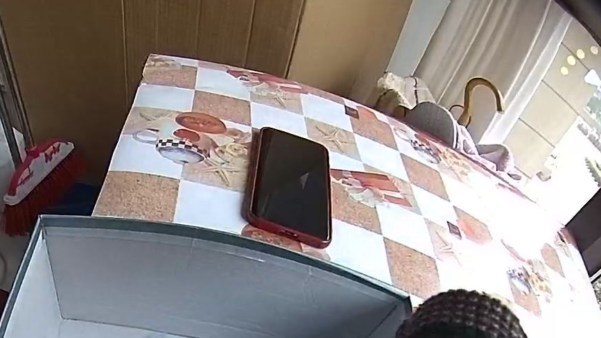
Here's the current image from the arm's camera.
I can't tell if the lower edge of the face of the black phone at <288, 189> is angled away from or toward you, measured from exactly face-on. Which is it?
toward
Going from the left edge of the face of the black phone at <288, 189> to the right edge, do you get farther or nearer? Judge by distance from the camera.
farther
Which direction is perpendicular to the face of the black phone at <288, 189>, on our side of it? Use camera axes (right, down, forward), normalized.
x=0.34, y=-0.76, z=-0.56
